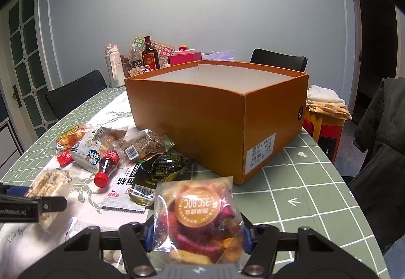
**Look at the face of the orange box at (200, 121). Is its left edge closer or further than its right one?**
Further

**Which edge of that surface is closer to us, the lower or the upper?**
Upper

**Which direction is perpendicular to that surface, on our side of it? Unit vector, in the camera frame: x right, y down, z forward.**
x=-0.72, y=0.39, z=-0.58

